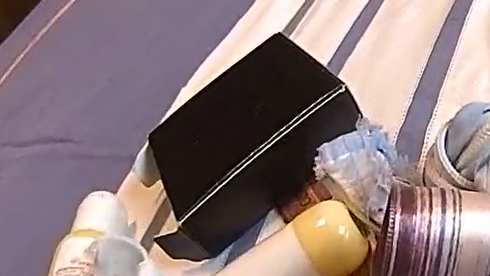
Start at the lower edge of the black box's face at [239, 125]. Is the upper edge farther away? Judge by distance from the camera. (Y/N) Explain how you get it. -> Normal (right, down, forward): x=-0.54, y=-0.68, z=-0.50
Result: Y
